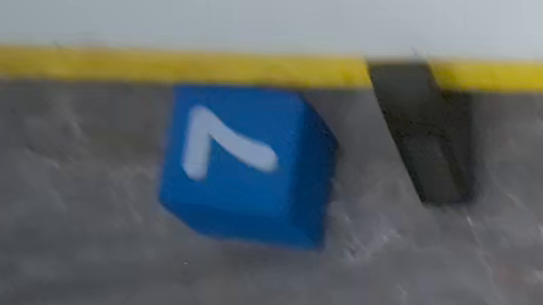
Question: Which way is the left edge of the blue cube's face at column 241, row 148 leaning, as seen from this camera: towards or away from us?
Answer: away from us

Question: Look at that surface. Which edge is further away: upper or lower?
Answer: the upper edge

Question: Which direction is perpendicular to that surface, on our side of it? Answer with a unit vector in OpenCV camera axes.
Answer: [-0.43, -0.49, -0.75]

